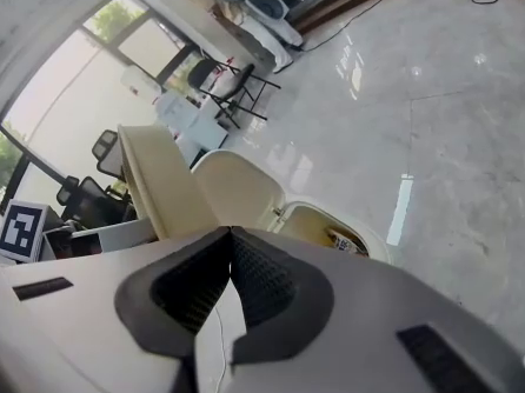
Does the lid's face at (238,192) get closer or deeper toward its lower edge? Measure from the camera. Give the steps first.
Normal (right, down, forward): x=0.42, y=0.42, z=-0.80
Result: deeper
